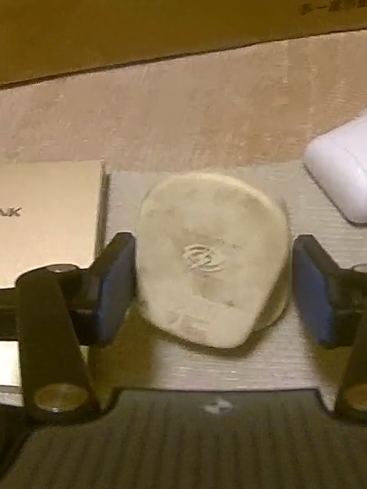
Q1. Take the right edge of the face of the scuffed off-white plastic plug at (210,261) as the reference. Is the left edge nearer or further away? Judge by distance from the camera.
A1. Further away

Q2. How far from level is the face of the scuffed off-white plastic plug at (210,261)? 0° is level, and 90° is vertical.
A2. 38°

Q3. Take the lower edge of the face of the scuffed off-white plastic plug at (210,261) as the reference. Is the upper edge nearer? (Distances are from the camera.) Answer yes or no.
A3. Yes

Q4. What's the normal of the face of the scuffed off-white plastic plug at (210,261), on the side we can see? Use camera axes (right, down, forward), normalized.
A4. [-0.26, 0.12, -0.96]

